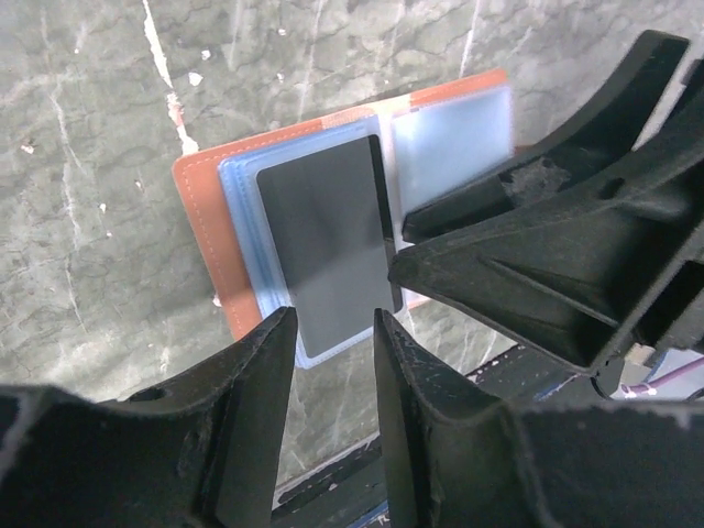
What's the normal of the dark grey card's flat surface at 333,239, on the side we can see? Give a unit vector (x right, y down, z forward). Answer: (0.52, 0.32, -0.79)
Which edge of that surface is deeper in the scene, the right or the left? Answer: Right
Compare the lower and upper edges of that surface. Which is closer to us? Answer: Upper
